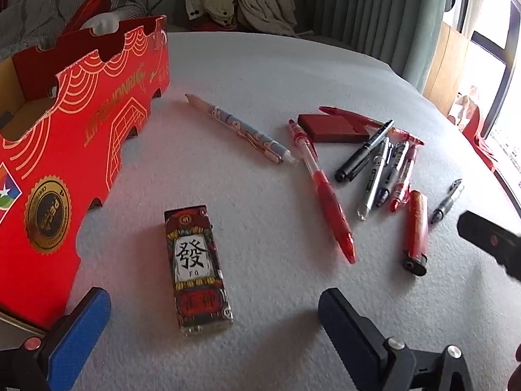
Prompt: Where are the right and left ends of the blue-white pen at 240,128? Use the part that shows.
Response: 293,164 and 185,95

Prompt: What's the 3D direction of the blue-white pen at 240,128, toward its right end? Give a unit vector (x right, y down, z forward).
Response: [0.70, 0.60, -0.40]

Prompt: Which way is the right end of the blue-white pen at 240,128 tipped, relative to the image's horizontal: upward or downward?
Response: down

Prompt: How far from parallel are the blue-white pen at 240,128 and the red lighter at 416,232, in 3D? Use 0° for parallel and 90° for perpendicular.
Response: 72°

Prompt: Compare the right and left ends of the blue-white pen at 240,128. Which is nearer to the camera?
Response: right

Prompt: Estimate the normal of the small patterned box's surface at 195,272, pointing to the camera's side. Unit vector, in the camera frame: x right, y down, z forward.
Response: [0.14, -0.67, -0.72]

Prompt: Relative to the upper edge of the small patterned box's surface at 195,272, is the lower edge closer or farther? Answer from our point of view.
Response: closer

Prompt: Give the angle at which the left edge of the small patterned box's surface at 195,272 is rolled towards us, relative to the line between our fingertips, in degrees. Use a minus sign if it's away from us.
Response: -1

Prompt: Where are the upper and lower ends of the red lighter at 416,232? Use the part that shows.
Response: 416,190 and 413,275

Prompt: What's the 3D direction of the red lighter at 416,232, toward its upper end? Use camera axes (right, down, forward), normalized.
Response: [0.45, -0.60, 0.66]

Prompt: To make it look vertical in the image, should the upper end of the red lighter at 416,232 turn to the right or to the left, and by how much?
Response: turn it 2° left

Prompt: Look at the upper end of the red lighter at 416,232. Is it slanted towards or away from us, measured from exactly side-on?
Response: away

